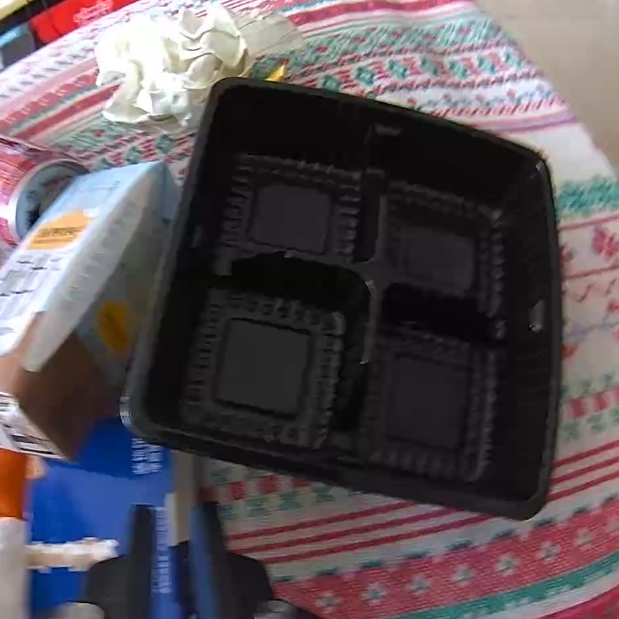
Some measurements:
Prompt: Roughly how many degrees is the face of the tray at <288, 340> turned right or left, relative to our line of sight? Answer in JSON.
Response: {"direction": "right", "degrees": 7}

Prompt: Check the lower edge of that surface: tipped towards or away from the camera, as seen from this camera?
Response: Towards.

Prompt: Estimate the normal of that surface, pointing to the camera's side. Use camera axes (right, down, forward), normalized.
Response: (0.16, -0.31, -0.94)

